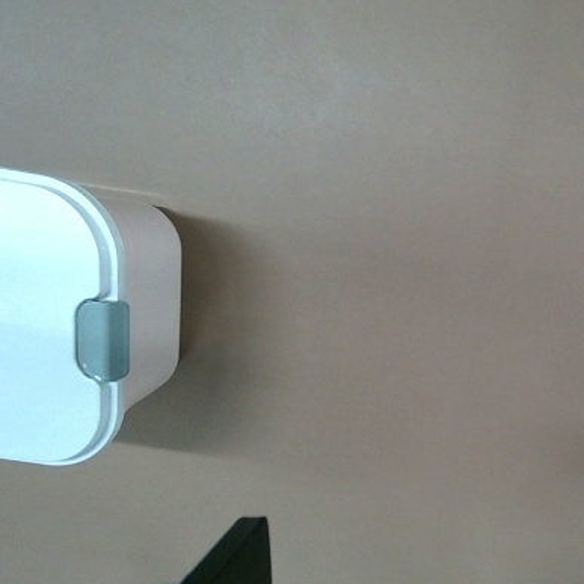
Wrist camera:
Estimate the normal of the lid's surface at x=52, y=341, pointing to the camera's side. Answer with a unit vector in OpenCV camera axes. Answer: [-0.34, 0.15, -0.93]
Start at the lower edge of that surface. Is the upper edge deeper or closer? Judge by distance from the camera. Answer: closer
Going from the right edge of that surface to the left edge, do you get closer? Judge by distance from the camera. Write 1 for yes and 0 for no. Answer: 0
